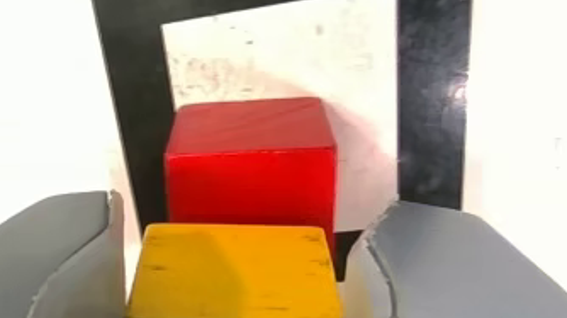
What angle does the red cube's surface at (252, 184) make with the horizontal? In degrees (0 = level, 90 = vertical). 7 deg
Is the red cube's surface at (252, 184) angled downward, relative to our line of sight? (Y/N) Y
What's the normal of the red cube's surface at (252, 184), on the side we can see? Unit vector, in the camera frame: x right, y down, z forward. (0.03, 0.26, -0.97)
